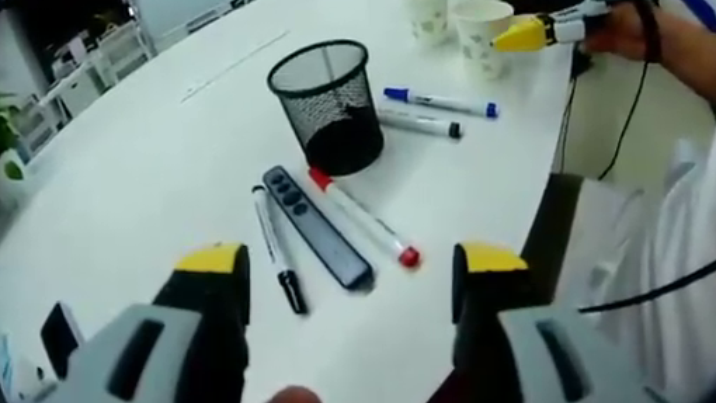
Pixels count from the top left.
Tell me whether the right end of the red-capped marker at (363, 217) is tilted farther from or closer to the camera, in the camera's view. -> Closer to the camera.
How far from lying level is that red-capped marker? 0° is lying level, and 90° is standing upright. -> 0 degrees.
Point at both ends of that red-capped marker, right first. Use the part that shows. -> (419, 262) and (309, 169)
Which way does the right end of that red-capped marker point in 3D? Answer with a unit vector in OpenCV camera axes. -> (0.63, 0.53, -0.57)
